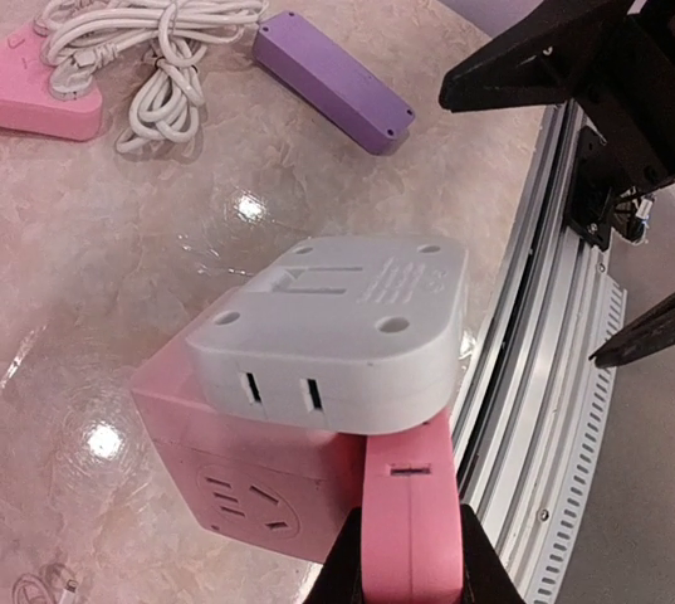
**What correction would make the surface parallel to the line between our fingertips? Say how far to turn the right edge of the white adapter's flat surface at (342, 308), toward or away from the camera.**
turn it away from the camera by 3 degrees

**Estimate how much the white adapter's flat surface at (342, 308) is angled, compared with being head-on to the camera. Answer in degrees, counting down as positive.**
-63

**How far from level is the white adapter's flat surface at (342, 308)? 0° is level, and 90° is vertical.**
51 degrees

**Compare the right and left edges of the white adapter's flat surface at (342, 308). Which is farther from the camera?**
left

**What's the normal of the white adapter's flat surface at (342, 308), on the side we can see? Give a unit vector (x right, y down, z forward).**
(-0.14, -0.89, -0.44)

